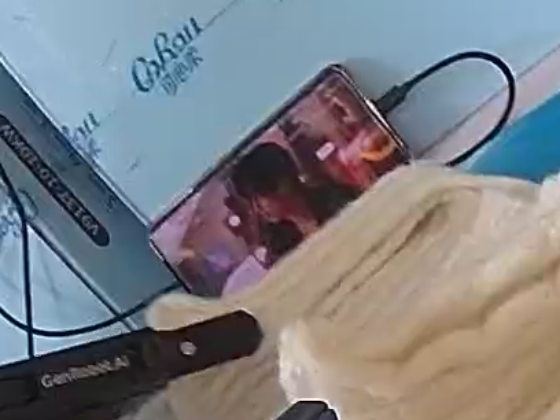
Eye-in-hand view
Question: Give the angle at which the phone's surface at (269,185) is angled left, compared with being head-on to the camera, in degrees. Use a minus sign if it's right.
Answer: 19

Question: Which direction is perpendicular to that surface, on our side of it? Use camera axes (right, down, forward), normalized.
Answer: [-0.31, 0.15, -0.94]

